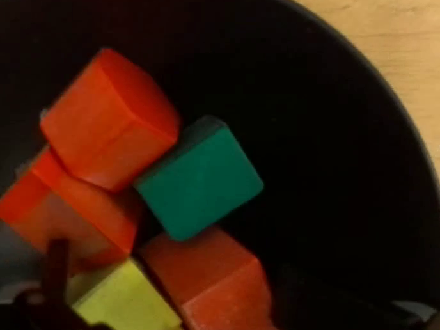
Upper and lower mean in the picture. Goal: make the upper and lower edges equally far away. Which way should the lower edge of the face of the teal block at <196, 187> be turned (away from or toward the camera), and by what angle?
Turn it 20 degrees toward the camera
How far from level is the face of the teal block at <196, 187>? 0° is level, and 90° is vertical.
20 degrees
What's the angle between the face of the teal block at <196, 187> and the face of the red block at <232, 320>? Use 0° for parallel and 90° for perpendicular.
20 degrees
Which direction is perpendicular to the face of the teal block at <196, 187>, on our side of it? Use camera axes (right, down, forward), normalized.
x=0.19, y=0.29, z=-0.94
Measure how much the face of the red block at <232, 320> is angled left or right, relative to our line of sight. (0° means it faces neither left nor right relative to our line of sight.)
26 degrees right
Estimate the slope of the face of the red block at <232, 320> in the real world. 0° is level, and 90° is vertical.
8 degrees
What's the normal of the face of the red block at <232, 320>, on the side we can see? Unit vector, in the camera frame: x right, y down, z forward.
x=0.40, y=0.03, z=-0.92
